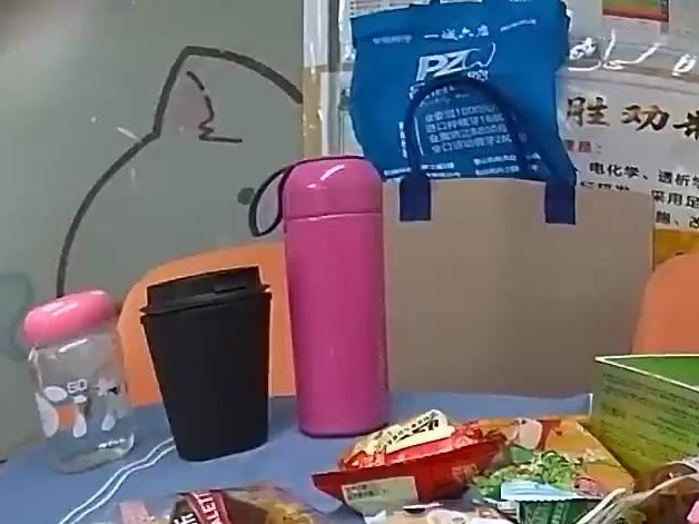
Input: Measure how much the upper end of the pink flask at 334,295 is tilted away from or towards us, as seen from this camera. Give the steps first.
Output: Ends: upper 324,157; lower 347,435
Axis, lower to upper (right, down, forward): x=-0.09, y=-1.00, z=-0.02
Result: towards by 4 degrees
